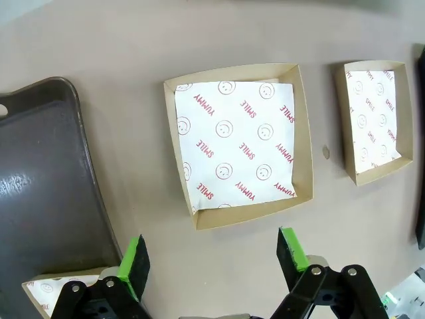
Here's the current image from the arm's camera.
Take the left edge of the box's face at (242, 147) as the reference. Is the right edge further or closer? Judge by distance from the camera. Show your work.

Normal (right, down, forward): x=0.17, y=0.19, z=-0.97
Result: Further.

